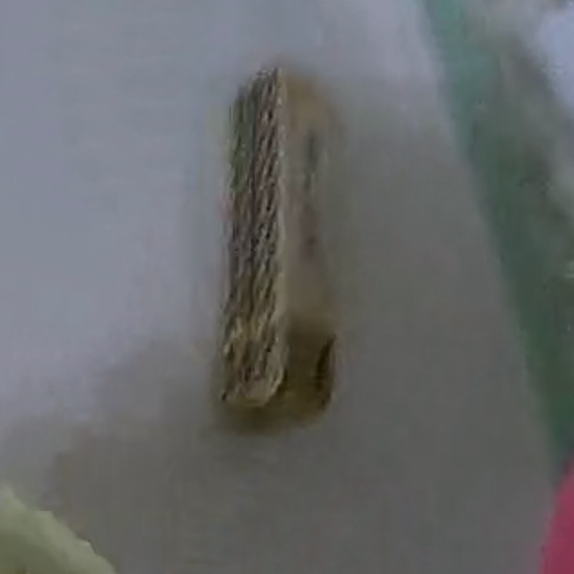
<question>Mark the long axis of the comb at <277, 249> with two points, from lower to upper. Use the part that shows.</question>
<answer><275, 431> and <273, 67></answer>
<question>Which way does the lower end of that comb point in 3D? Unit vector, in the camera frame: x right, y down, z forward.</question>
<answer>x=0.00, y=0.92, z=-0.40</answer>
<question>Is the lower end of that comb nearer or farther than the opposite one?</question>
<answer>nearer</answer>
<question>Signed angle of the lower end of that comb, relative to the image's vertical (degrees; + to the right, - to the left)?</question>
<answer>0</answer>
